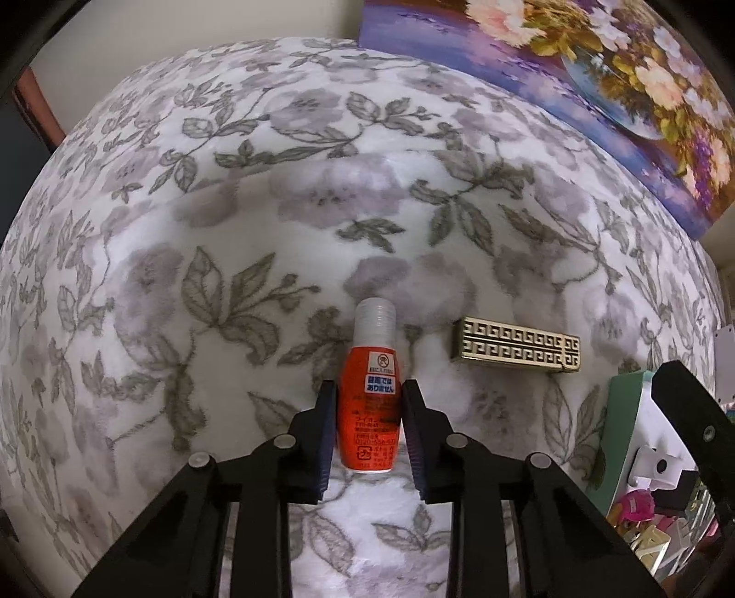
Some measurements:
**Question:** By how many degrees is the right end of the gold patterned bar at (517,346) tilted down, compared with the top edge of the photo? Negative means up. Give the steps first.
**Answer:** Ends: right (581,355); left (452,337)
Result: 8

